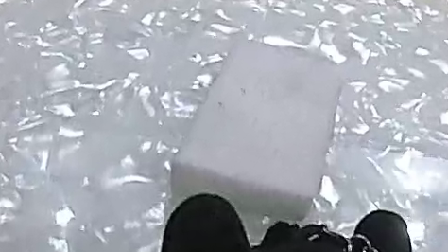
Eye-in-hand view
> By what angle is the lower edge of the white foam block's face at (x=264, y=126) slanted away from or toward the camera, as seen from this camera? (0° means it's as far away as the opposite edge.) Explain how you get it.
Normal (right, down, forward): [0.09, -0.72, -0.69]
Result: Toward the camera by 47 degrees.
